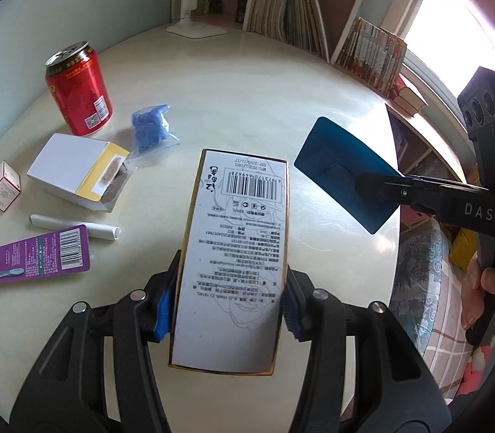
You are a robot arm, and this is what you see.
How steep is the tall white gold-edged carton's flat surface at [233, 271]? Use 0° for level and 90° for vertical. 4°
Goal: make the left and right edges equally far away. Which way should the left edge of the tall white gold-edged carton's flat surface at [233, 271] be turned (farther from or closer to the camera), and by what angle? turn it 6° farther from the camera
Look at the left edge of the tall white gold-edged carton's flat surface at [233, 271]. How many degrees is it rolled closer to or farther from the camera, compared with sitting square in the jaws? 4° closer to the camera
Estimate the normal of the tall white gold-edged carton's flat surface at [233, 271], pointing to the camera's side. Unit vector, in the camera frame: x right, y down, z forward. (0.17, -0.32, -0.93)
